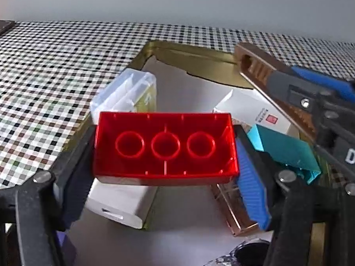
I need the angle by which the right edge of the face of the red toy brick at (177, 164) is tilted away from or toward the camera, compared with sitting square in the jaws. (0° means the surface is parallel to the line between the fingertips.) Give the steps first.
Normal (right, down, forward): x=0.12, y=-0.30, z=-0.94
Line between the fingertips: x=1.00, y=0.00, z=0.07
Result: away from the camera by 3°

